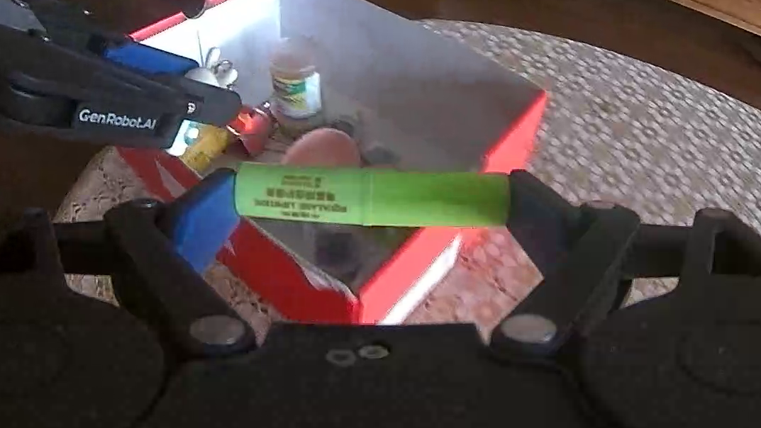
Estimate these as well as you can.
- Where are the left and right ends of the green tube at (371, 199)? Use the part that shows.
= (235, 188) and (508, 203)
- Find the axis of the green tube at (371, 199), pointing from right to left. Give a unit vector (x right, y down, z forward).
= [-1.00, -0.05, 0.00]
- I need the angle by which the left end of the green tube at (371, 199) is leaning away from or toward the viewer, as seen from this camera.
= 1 degree away
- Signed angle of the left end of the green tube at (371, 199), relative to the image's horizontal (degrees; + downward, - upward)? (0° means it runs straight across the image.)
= -3
